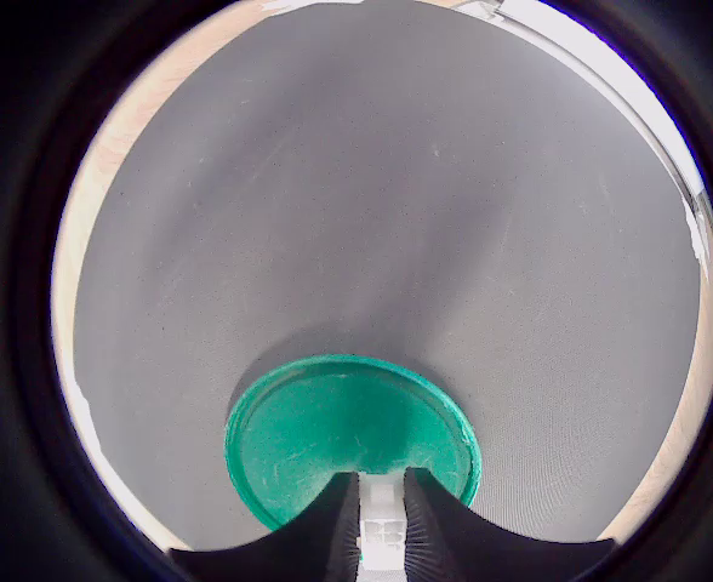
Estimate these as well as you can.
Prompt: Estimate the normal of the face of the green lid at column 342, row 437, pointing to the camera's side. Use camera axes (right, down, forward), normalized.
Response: x=-0.03, y=-0.09, z=-1.00

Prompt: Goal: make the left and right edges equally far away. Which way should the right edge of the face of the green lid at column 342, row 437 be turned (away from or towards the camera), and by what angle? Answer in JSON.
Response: {"turn": "away", "degrees": 4}

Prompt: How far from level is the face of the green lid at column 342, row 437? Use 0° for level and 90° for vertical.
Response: 1°

